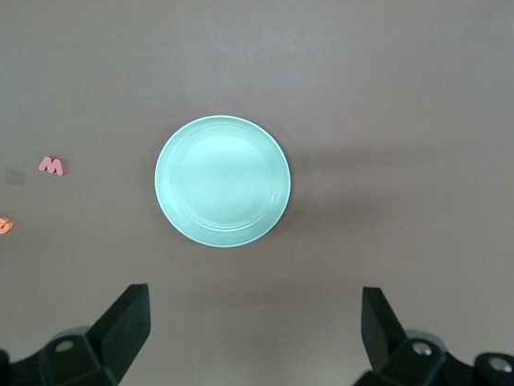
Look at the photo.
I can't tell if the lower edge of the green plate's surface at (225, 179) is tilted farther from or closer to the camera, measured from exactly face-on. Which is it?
Farther
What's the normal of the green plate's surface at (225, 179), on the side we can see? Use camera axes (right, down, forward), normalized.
[-0.05, 0.25, -0.97]
